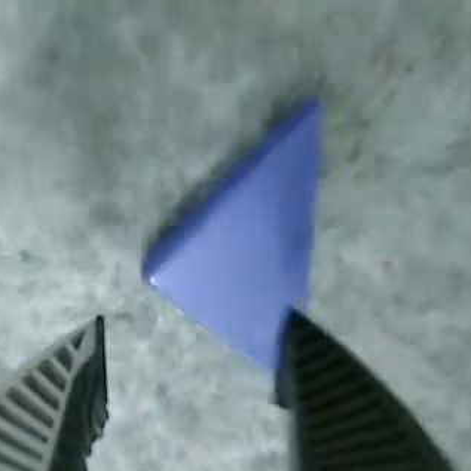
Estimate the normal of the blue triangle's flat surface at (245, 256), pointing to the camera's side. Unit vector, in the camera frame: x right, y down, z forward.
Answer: (0.21, 0.41, -0.89)
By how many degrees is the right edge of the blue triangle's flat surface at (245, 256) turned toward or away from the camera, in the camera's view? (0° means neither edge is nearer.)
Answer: 14° away from the camera.
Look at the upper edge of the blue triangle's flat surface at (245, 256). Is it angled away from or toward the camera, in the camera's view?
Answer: Toward the camera.
